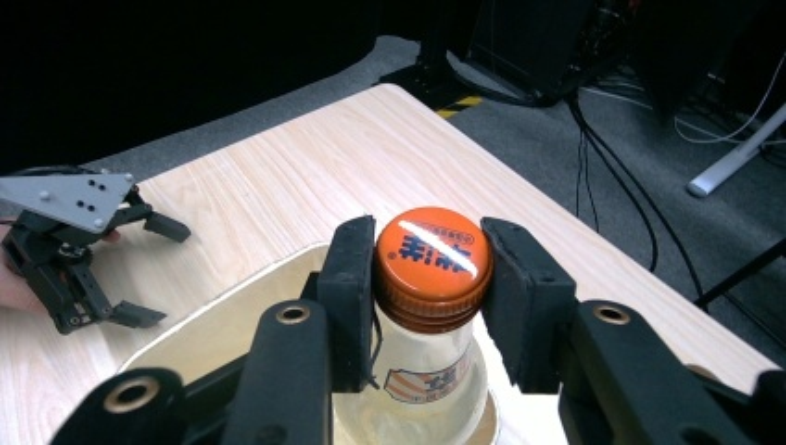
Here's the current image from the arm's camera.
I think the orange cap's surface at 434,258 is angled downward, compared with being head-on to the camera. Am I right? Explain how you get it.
Normal (right, down, forward): x=0.03, y=-0.70, z=-0.71
Result: No
